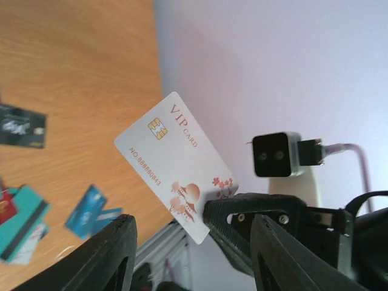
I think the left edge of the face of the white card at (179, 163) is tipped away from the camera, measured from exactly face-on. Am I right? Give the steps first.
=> Normal (right, down, forward): x=0.60, y=-0.09, z=-0.80
Result: no
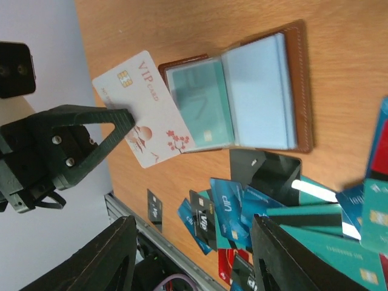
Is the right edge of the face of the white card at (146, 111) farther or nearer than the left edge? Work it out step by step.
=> Normal (right, down, forward): x=-0.13, y=0.35, z=-0.93
Result: nearer
